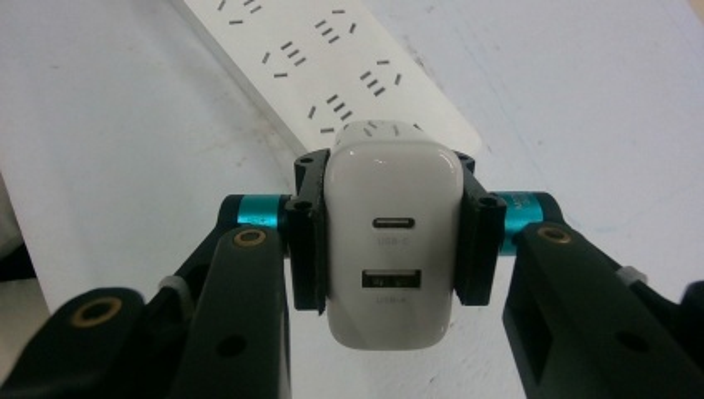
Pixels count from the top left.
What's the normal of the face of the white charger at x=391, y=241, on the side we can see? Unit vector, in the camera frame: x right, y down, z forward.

x=-0.03, y=0.25, z=-0.97

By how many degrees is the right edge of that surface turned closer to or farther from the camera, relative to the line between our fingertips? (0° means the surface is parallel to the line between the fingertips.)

Closer by 2°

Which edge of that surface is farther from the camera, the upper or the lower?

Lower

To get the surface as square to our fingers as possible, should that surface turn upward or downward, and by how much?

Turn it down by 3°

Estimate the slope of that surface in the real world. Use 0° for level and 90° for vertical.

28°

